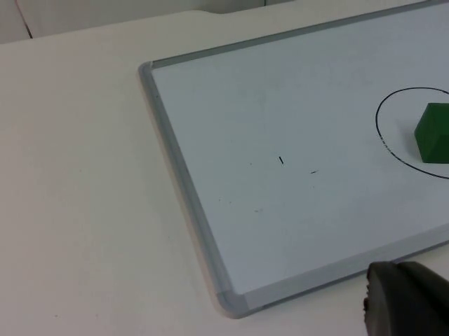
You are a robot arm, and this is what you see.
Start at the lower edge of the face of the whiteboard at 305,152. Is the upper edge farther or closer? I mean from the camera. Farther
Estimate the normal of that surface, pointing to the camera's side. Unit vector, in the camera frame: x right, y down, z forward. [-0.01, -0.65, -0.76]
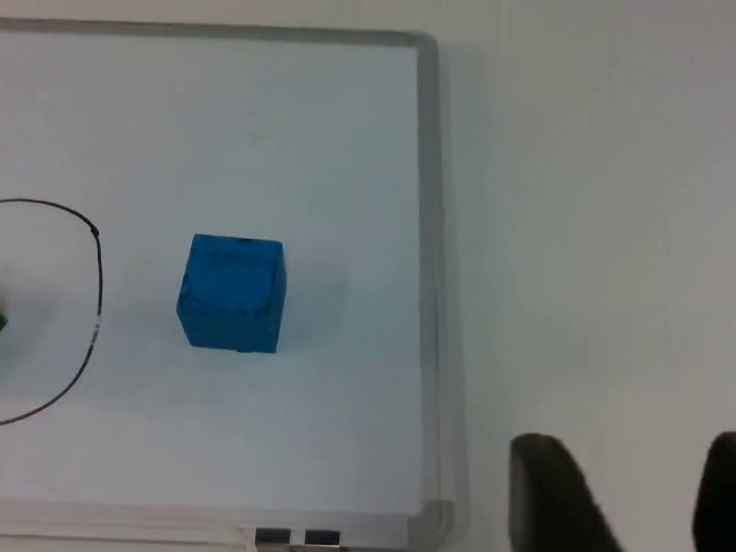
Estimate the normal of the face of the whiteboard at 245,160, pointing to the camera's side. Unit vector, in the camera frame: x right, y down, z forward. [0.01, -0.53, -0.85]
